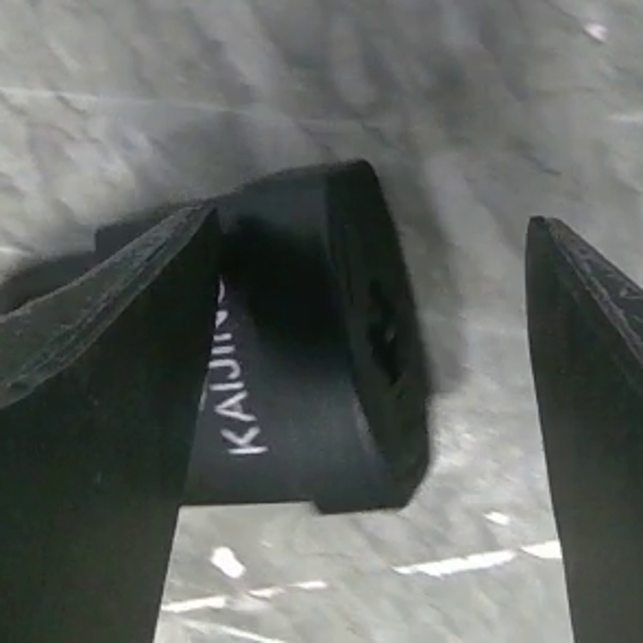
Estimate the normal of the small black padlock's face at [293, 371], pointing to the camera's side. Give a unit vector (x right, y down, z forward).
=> (-0.32, 0.38, -0.87)
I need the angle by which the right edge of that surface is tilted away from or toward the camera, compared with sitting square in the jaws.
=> toward by 13°
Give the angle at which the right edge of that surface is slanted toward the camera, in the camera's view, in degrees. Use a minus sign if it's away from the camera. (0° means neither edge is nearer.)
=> 22
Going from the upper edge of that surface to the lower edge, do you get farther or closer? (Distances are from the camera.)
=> farther
